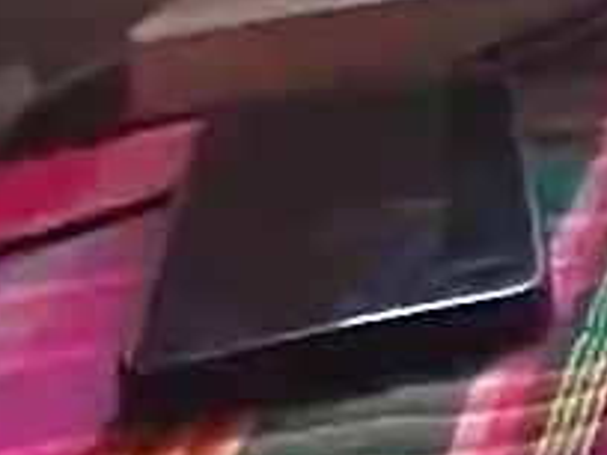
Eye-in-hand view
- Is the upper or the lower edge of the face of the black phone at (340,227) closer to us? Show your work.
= Normal (right, down, forward): [-0.17, -0.93, -0.33]
Result: Lower
